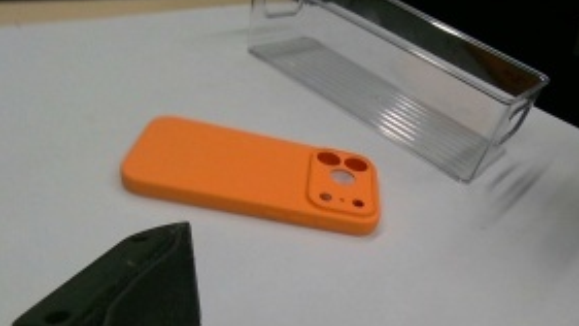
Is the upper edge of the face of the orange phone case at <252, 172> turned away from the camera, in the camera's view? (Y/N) Y
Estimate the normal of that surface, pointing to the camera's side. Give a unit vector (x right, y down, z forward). [0.15, -0.81, -0.57]
